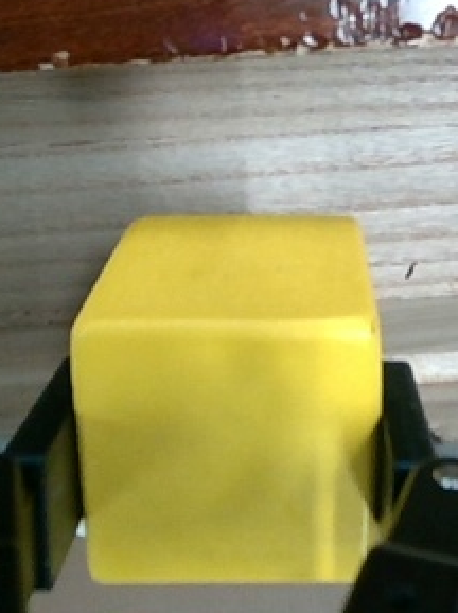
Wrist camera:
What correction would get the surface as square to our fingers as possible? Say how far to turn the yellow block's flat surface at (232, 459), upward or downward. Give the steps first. Normal (right, down, forward): [-0.08, 0.39, -0.92]
Fingers: [0.07, -0.35, 0.94]
Result: Turn it 3 degrees up
